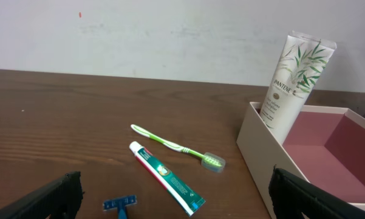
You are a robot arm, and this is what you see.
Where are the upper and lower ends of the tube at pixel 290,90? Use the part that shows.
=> 313,34 and 269,139
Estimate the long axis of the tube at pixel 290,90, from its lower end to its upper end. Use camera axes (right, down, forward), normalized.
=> [0.13, -0.88, -0.46]
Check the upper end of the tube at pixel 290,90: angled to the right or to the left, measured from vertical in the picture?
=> right
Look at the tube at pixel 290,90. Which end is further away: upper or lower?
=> lower
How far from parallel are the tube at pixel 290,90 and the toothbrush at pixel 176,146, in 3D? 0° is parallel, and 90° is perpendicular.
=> 88°
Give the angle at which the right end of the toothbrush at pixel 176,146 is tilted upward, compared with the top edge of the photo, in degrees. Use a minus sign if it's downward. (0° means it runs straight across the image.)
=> -23
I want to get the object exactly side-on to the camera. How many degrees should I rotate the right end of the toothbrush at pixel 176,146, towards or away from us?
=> turn it away from us by 21°
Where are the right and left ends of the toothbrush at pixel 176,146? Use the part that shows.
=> 224,166 and 130,127
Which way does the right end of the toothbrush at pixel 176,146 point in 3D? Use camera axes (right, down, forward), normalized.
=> [0.88, 0.29, -0.37]
